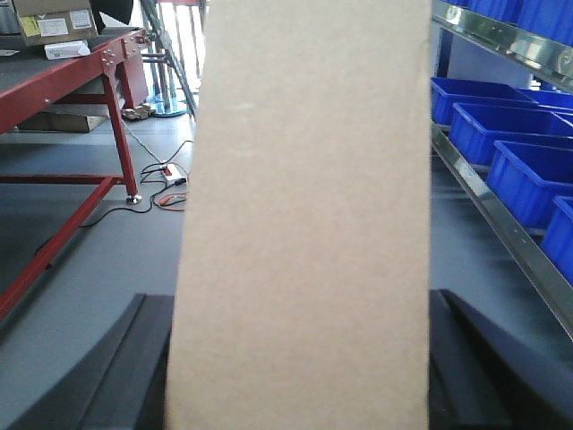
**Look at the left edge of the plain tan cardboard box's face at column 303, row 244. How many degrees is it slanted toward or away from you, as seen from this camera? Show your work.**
Normal (right, down, forward): (-0.03, -0.11, -0.99)
Result: 0 degrees

